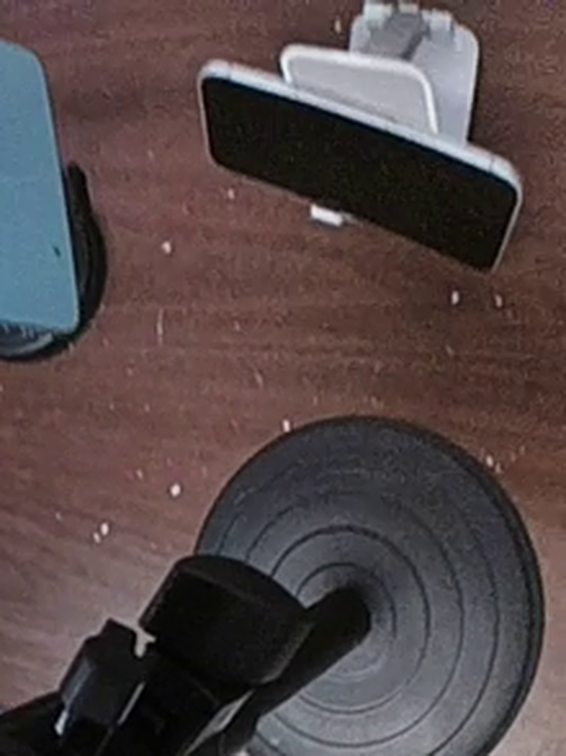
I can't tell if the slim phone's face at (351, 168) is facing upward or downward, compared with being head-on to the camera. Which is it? down
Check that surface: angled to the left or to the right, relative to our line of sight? left
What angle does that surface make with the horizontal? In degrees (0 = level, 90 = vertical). 65°
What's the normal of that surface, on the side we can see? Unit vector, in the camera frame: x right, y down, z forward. [-0.40, 0.82, -0.41]
